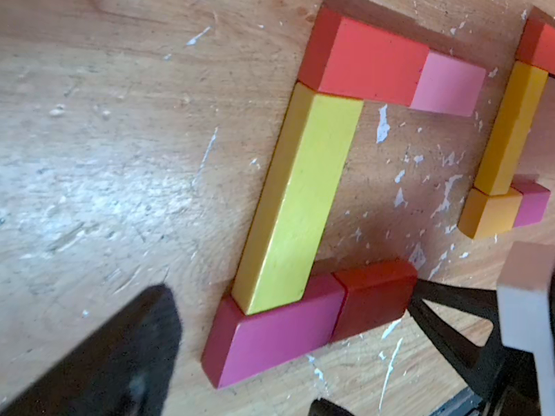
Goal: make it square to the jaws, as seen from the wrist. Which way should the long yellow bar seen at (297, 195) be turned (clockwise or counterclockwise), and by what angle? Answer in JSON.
{"turn": "CCW", "degrees": 20}
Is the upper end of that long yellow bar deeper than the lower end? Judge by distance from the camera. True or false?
false
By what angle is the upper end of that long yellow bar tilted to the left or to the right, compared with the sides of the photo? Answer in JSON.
{"direction": "right", "degrees": 17}
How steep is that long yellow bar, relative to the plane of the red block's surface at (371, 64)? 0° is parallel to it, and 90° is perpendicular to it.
2 degrees
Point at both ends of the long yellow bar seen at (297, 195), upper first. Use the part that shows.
(329, 89) and (260, 318)
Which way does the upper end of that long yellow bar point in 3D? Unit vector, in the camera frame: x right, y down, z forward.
x=0.26, y=-0.88, z=-0.40
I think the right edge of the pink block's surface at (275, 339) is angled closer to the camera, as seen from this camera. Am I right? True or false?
false
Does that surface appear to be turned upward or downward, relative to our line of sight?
down
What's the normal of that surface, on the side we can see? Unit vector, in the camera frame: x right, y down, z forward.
x=0.54, y=0.49, z=-0.68
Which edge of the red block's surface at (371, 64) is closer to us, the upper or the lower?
upper
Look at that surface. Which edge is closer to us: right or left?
left
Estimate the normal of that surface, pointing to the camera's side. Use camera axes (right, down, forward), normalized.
x=0.54, y=0.49, z=-0.68
